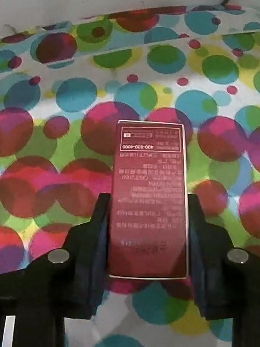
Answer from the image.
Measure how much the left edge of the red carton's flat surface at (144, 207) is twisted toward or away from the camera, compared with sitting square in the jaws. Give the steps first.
Normal (right, down, forward): x=-0.04, y=-0.33, z=-0.94
Line between the fingertips: x=1.00, y=0.01, z=-0.05
Result: 1 deg toward
